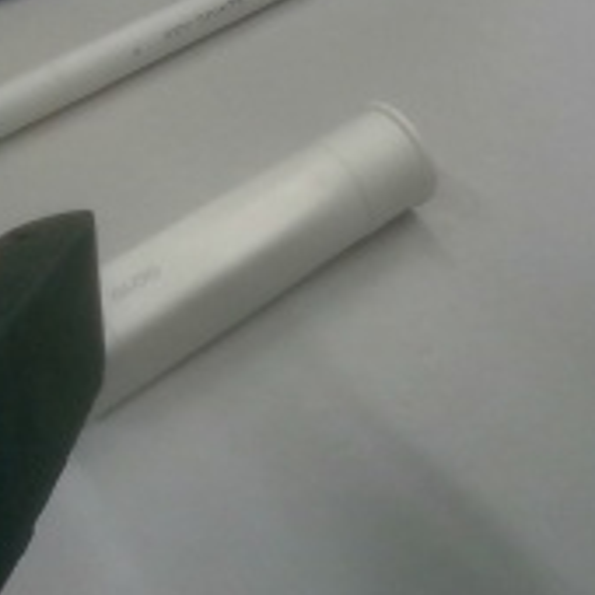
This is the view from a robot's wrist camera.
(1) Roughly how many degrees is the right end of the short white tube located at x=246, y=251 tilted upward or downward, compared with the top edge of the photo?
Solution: up by 33°
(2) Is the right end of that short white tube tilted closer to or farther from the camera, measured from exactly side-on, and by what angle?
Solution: farther by 11°
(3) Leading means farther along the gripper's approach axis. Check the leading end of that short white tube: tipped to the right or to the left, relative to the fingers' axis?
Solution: right
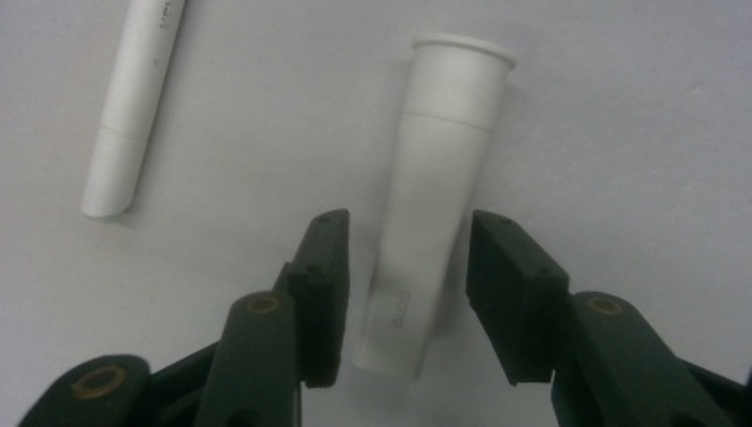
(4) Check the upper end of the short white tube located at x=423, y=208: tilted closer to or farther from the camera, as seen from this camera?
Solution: closer
